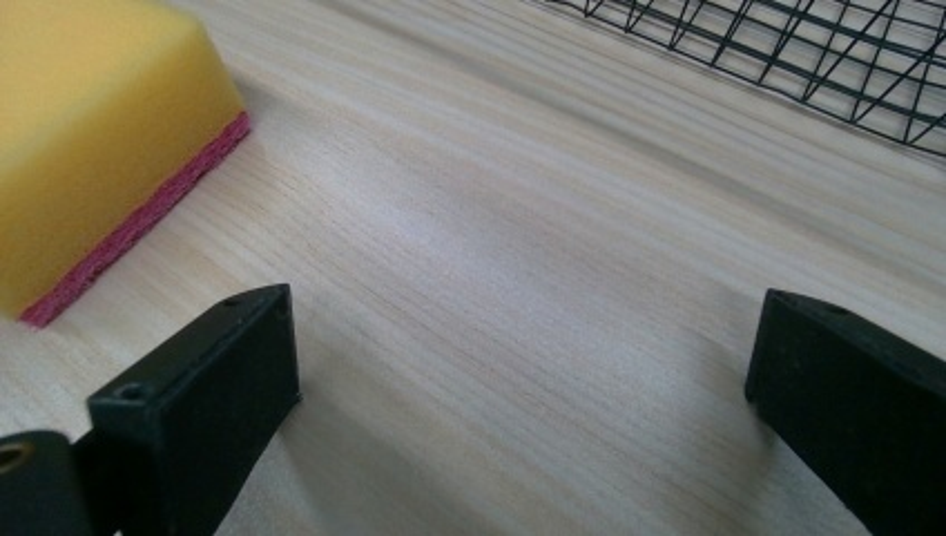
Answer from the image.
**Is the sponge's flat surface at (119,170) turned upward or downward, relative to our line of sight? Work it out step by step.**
Normal (right, down, forward): x=0.85, y=0.45, z=-0.26
Result: Downward.

